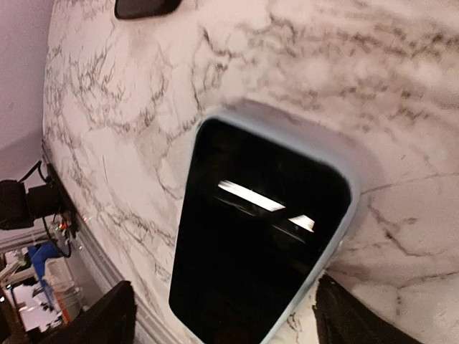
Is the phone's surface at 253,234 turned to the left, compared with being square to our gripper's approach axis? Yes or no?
yes
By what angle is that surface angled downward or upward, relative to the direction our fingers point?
up by 13°
